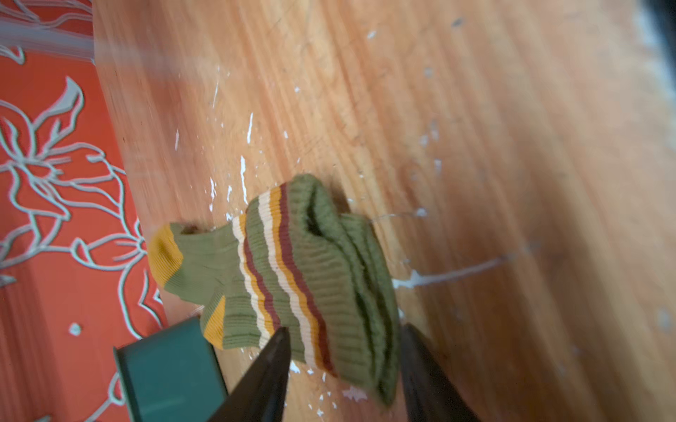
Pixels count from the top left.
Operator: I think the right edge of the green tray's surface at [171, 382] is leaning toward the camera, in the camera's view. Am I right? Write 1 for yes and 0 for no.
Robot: 0
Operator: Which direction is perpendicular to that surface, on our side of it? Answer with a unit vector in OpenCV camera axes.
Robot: [0.68, -0.41, -0.62]
